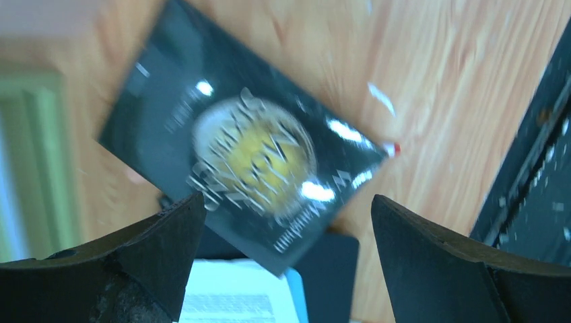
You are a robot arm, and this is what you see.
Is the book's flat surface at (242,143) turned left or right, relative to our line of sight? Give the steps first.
Normal (right, down, forward): [-0.18, 0.23, -0.96]
Result: Left
